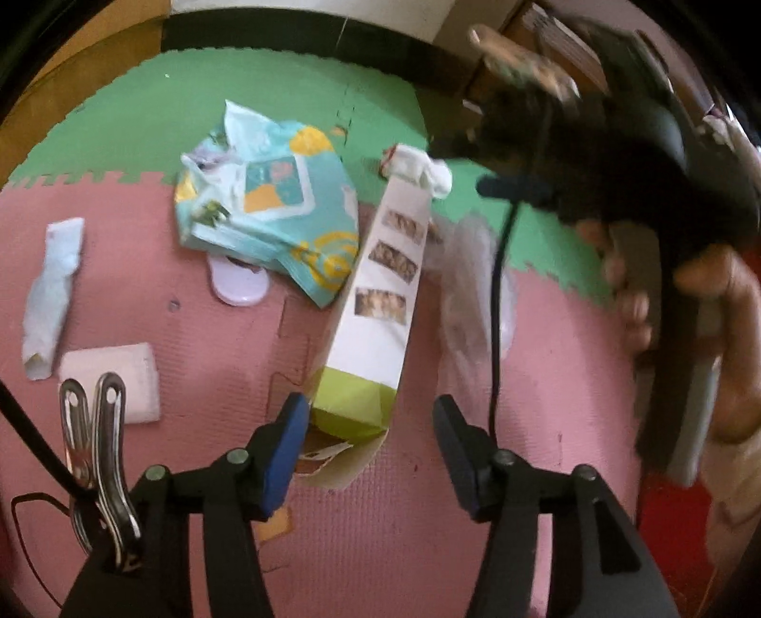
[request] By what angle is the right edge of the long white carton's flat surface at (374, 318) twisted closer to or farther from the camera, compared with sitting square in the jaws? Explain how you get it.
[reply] Normal (right, down, forward): x=0.35, y=-0.45, z=-0.82
Line between the fingertips: x=1.00, y=0.01, z=0.05
Result: farther by 17 degrees
